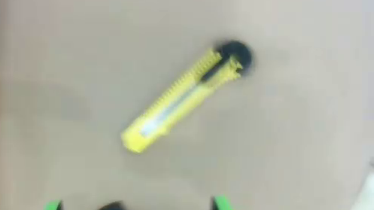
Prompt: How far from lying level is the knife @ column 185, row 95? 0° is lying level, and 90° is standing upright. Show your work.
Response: Ends: left column 125, row 147; right column 244, row 43
Axis, right to left (right, down, forward): [-0.76, 0.65, 0.02]
Up: [0.09, 0.10, -0.99]
Result: 1°

